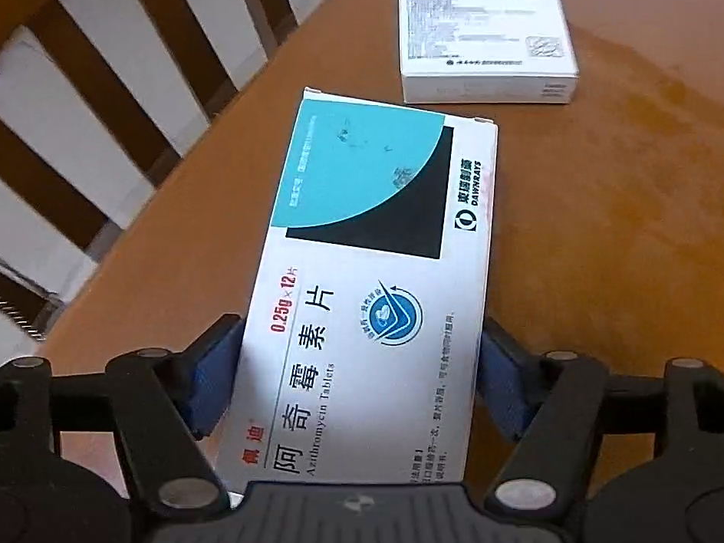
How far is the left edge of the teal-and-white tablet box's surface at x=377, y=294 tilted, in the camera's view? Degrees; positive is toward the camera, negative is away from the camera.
0
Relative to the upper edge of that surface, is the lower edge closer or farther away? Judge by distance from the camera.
Closer.
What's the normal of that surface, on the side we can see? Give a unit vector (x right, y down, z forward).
(-0.03, -0.34, -0.94)
